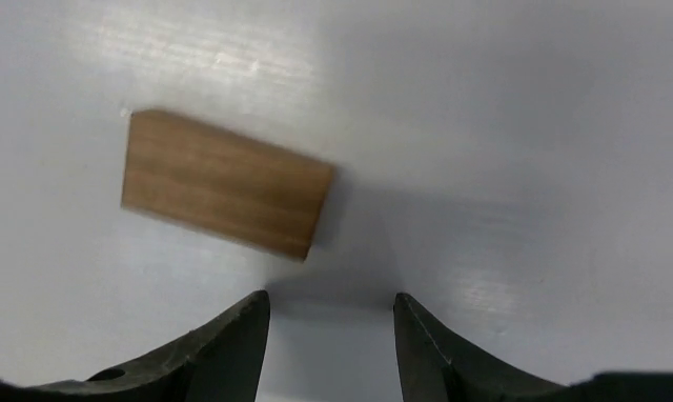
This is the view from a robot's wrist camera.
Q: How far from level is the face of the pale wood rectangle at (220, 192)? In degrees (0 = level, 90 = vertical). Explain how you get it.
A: Normal (right, down, forward): (-0.06, 0.27, -0.96)
Up: (-0.05, 0.27, -0.96)
Result: 0°.
